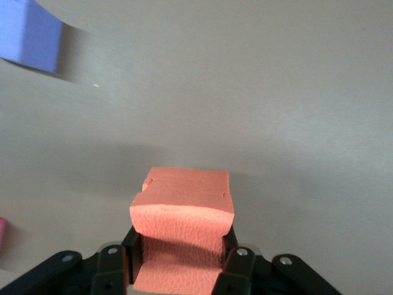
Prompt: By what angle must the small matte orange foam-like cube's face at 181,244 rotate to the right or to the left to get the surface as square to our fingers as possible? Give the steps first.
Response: Normal (right, down, forward): [-0.04, 0.22, -0.98]
Fingers: [0.01, -0.08, 1.00]
Result: turn it 2 degrees to the right

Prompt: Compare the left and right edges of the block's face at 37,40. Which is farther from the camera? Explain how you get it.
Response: Normal (right, down, forward): [0.97, 0.25, 0.07]
Result: the right edge

